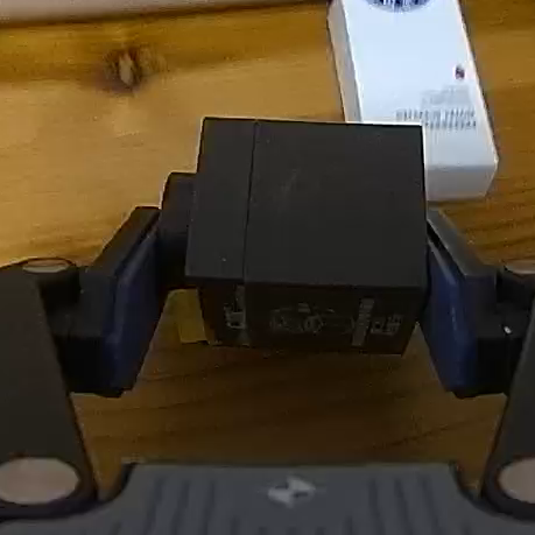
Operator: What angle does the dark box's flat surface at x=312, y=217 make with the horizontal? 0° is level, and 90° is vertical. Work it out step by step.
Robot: Normal (right, down, forward): x=-0.04, y=-0.49, z=-0.87
Up: x=0.00, y=-0.45, z=-0.89
Result: 3 degrees.
